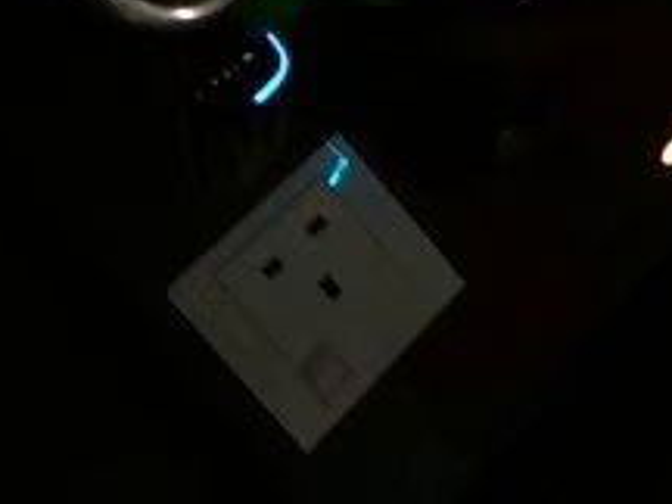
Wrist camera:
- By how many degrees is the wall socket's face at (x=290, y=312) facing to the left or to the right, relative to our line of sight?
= right by 12 degrees
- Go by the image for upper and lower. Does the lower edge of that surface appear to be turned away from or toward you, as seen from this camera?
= away
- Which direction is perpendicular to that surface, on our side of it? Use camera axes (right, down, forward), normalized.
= (0.24, 0.13, -0.96)
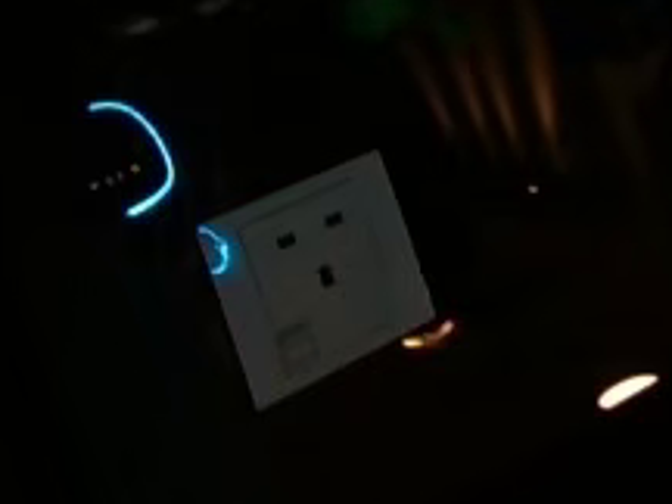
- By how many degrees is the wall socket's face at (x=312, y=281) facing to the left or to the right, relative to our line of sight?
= right by 15 degrees
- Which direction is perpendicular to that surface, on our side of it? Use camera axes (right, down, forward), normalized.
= (0.27, 0.09, -0.96)
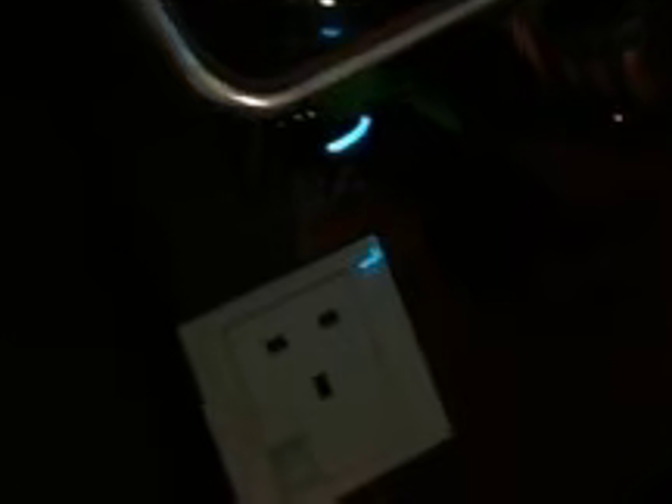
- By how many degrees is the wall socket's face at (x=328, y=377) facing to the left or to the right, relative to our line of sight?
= right by 10 degrees
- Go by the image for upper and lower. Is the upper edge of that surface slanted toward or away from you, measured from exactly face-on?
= toward
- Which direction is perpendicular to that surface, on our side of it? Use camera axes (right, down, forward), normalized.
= (0.18, 0.15, -0.97)
